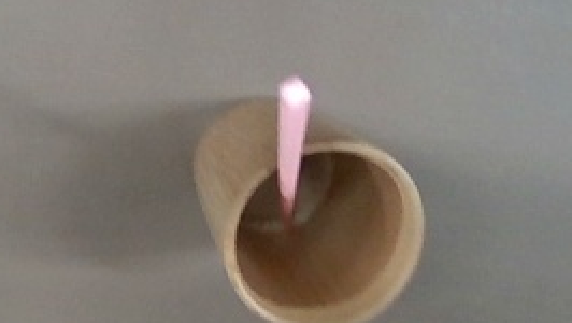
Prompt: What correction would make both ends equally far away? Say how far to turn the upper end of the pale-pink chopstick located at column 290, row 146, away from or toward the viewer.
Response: turn it away from the viewer by 74 deg

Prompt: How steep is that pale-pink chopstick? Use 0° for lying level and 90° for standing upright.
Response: 59 deg

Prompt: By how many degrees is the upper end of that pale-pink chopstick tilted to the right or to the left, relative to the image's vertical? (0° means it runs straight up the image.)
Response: right by 5 deg

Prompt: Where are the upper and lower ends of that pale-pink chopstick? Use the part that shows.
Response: column 296, row 76 and column 285, row 216

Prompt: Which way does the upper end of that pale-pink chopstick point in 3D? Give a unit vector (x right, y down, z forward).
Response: (0.02, -0.28, -0.96)

